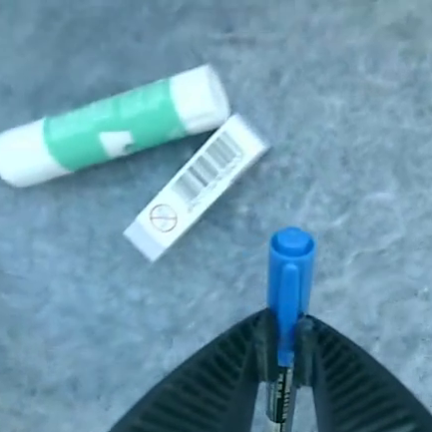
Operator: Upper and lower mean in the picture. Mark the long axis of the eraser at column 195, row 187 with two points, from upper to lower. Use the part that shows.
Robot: column 251, row 127 and column 137, row 250
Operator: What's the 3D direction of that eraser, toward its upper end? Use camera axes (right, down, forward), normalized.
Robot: x=0.64, y=-0.68, z=-0.37
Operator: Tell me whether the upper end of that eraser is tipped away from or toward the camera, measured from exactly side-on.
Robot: Toward the camera
